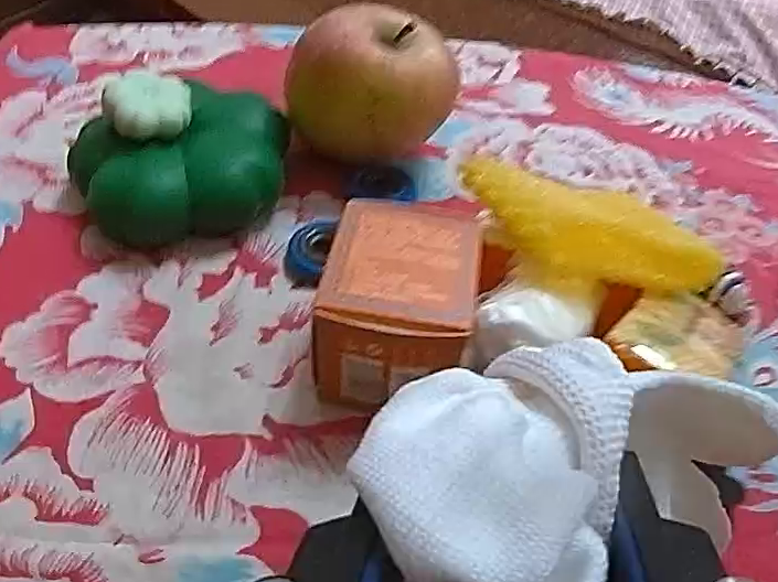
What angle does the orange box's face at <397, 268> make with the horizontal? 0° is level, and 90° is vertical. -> 1°
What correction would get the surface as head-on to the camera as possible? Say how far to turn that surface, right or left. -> Turn it left by 7°
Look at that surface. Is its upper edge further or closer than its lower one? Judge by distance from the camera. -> Further
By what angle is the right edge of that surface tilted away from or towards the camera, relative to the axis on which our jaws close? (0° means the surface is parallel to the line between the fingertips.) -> Away by 12°
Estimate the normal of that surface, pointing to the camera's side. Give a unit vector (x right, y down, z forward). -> (0.08, -0.67, -0.74)
